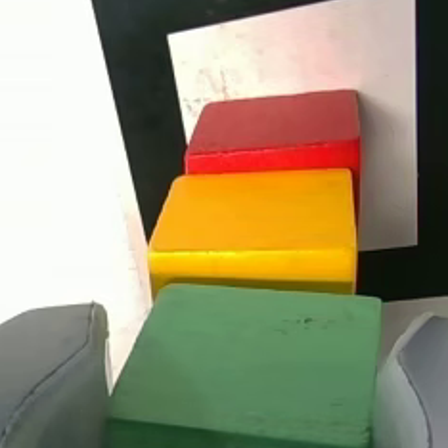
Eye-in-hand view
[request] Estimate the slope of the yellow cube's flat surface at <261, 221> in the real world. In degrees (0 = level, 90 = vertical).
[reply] 87°
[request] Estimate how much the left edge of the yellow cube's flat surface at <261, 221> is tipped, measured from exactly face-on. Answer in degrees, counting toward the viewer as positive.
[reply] -5
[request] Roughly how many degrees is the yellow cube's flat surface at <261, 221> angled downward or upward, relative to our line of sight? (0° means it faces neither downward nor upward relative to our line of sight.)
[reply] 63° up
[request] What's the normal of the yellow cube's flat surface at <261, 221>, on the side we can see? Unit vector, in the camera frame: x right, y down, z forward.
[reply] [-0.07, -0.89, -0.46]
